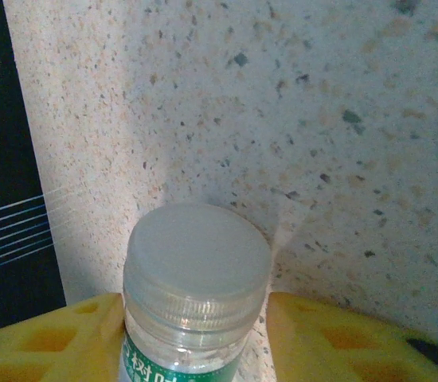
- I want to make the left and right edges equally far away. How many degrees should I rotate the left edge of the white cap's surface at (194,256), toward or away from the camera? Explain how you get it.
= Normal (right, down, forward): x=0.10, y=-0.81, z=-0.58
Result: Turn it 4 degrees away from the camera
